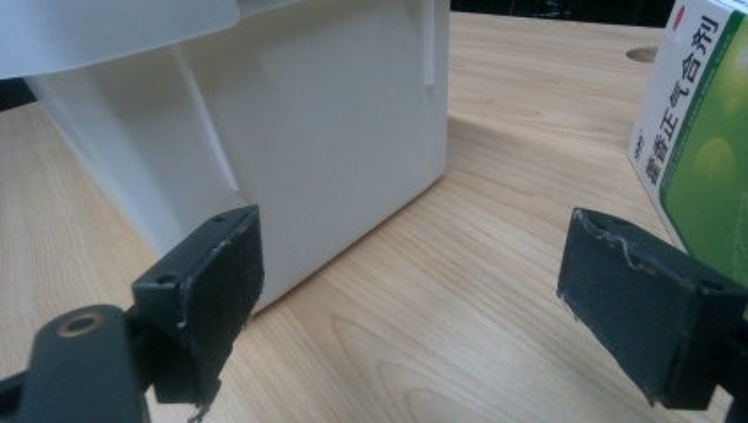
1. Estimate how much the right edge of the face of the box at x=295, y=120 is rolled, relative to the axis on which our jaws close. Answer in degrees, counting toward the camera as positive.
-44
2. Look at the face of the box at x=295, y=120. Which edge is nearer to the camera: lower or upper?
The upper edge
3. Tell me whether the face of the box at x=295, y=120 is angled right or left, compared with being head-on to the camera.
Right
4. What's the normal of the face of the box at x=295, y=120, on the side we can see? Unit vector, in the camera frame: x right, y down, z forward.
x=0.70, y=0.40, z=-0.59
